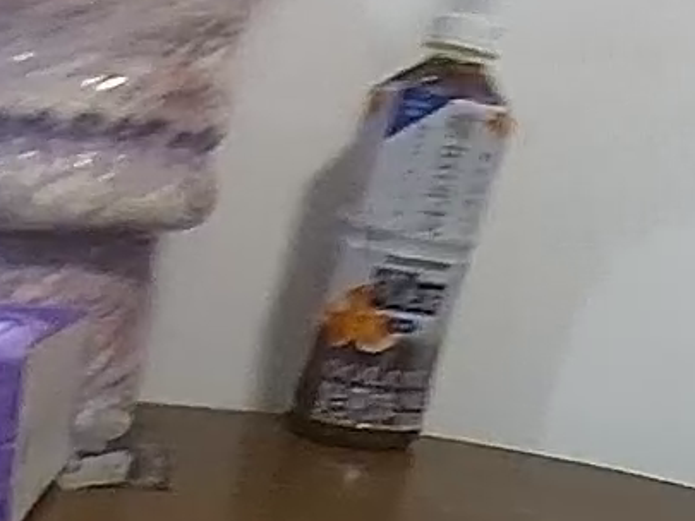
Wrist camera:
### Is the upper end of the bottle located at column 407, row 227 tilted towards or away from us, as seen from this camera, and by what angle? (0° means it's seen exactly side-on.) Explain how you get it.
Ends: upper column 470, row 14; lower column 352, row 445
Axis, lower to upper (right, down, forward): x=0.19, y=-0.98, z=-0.09
Result: 3° towards

